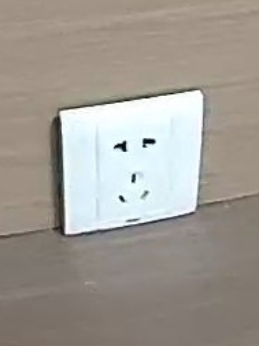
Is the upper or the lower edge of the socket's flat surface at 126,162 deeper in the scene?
lower
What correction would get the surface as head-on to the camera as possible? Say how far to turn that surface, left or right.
turn it 18° left
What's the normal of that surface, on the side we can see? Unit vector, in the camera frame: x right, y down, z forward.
x=0.27, y=0.52, z=-0.81
